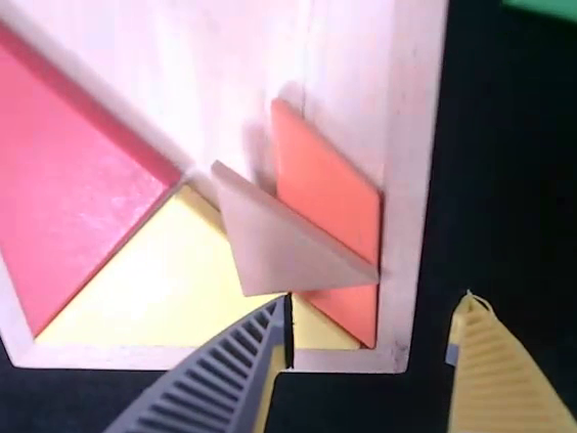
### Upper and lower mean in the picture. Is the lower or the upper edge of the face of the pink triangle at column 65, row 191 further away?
Lower

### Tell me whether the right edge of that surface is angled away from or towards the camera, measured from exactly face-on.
Towards

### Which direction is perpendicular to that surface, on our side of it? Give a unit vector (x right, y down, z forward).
[-0.09, 0.40, -0.91]

